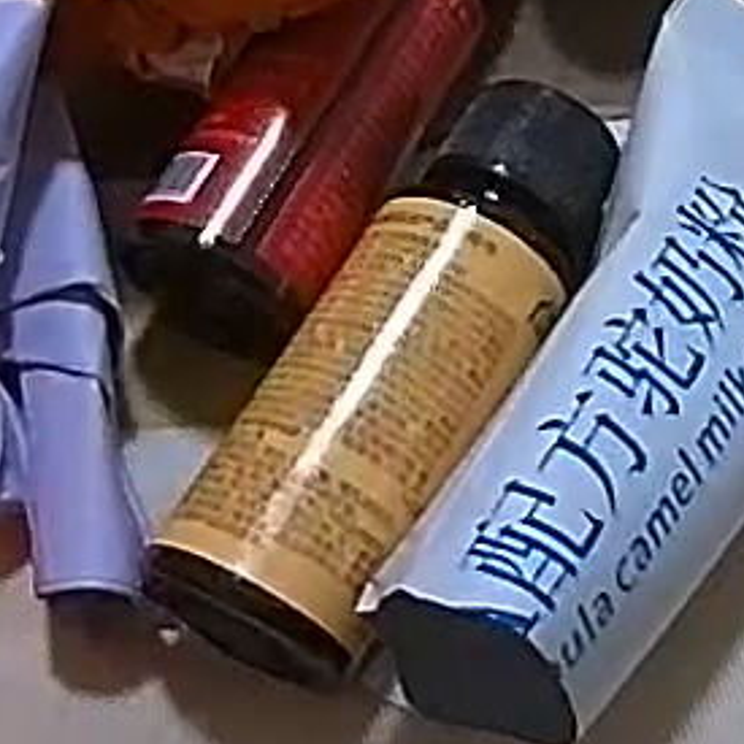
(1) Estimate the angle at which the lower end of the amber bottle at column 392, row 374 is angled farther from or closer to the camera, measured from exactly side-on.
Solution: Closer to the camera by 26 degrees.
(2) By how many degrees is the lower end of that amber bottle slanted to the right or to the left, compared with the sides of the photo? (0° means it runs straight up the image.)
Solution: To the left by 33 degrees.
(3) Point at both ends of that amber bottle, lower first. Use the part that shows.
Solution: column 212, row 646 and column 565, row 94
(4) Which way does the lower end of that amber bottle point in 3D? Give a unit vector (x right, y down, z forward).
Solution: [-0.48, 0.77, -0.41]
